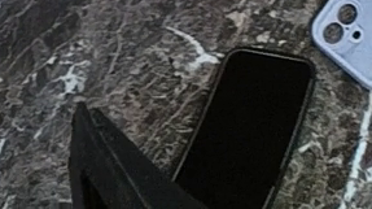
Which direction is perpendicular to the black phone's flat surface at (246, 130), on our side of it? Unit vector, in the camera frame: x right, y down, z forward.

x=-0.24, y=-0.29, z=-0.93

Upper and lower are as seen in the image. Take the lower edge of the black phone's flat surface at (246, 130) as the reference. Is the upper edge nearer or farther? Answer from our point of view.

Farther.

